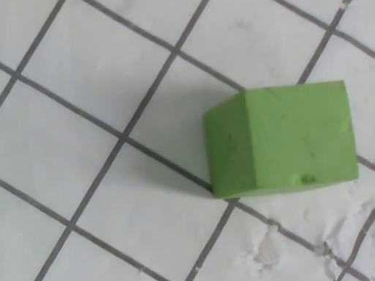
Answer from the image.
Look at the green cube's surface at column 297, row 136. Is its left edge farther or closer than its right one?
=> closer
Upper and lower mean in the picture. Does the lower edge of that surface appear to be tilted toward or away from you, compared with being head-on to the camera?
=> toward
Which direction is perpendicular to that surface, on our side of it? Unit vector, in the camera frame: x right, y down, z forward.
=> [0.34, -0.20, -0.92]
